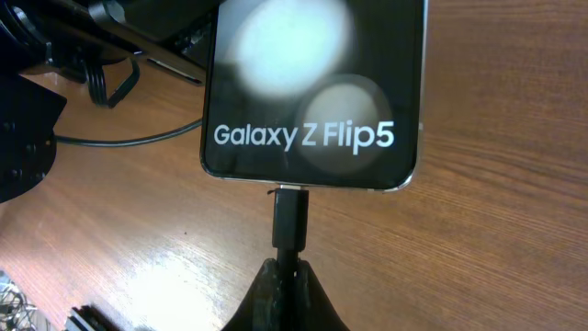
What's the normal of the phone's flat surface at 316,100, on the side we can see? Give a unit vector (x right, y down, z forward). x=-0.35, y=-0.08, z=-0.93
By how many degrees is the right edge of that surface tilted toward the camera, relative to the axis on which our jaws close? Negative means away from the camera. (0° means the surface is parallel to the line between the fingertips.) 21
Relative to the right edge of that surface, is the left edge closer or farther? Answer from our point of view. Farther.
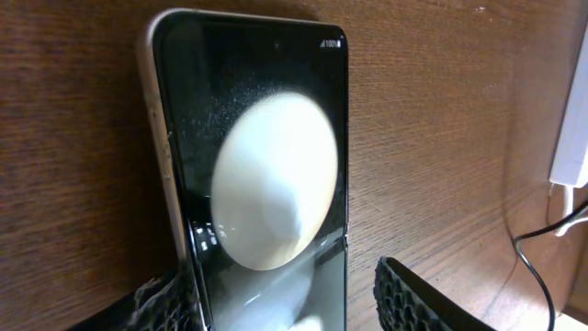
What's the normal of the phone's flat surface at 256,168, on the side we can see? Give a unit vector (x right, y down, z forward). x=0.61, y=0.20, z=-0.77
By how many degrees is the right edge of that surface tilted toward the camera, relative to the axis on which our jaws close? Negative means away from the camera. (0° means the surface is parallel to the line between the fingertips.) -38
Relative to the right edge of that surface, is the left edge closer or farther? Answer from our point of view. Closer.
